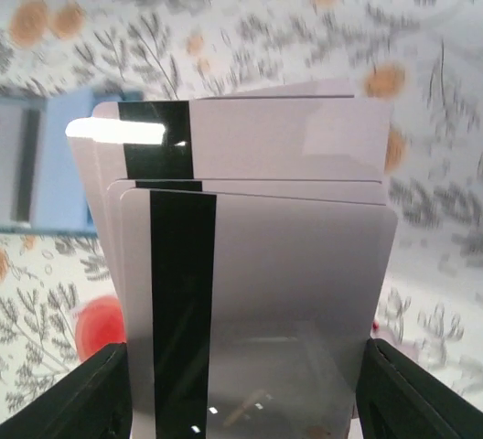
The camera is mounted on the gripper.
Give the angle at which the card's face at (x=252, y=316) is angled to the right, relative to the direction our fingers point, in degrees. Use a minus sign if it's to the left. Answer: 2
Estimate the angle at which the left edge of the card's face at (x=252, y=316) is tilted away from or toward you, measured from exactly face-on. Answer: toward by 3 deg
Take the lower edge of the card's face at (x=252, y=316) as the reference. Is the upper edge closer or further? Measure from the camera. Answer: closer
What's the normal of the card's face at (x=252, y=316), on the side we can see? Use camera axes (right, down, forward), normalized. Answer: [0.01, 0.36, -0.93]
